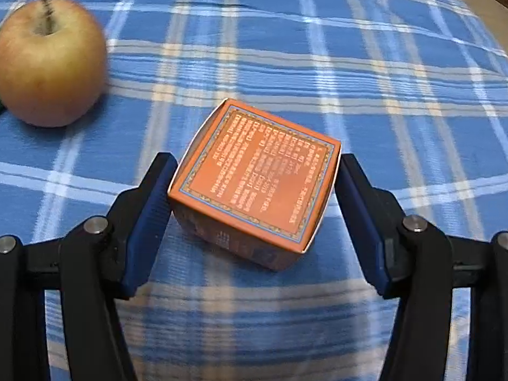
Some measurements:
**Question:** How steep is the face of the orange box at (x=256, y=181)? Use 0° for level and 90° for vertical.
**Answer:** 6°.

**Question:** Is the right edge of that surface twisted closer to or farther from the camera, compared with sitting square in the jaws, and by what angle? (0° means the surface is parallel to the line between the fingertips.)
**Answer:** Farther from the camera by 5°.

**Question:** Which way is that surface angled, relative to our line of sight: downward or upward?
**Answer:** Upward.

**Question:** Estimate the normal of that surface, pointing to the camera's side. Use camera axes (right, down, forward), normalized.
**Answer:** (0.09, -0.32, -0.94)

